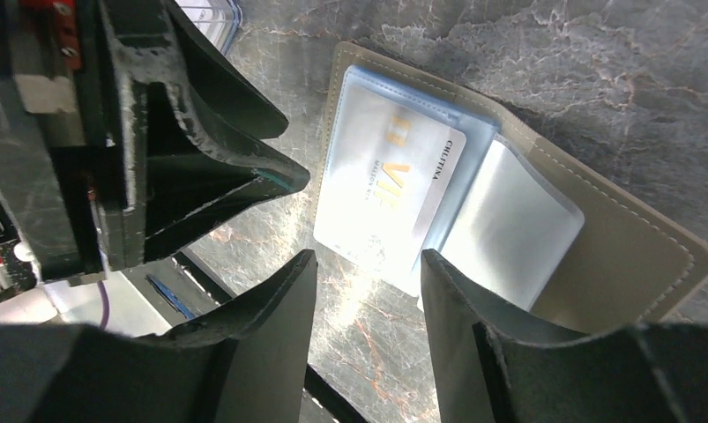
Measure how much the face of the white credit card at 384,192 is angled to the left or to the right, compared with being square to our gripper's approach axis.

To the left by 32 deg

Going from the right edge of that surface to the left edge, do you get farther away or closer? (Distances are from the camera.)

Farther away

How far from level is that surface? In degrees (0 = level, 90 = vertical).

4 deg

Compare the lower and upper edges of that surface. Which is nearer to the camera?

The upper edge

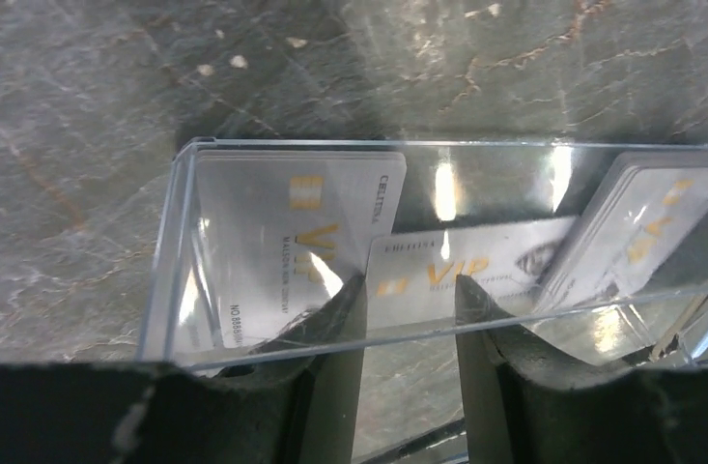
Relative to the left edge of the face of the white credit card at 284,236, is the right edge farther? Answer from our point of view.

Yes

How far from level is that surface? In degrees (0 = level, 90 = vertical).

8 deg

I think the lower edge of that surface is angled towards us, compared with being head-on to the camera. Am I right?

No

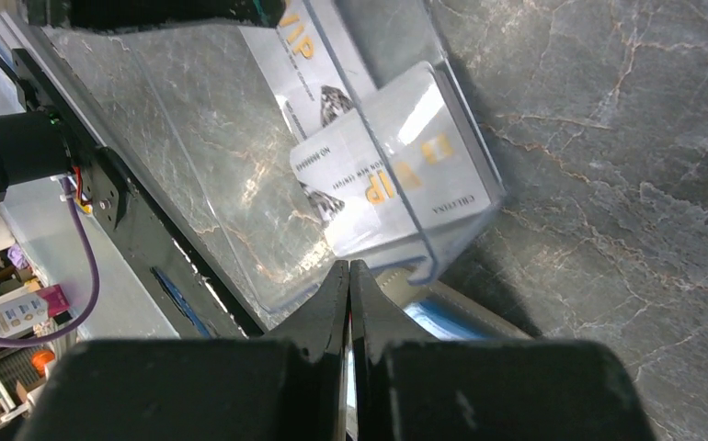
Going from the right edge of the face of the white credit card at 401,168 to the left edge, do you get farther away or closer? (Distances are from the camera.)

Farther away

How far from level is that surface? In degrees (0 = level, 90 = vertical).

3 deg

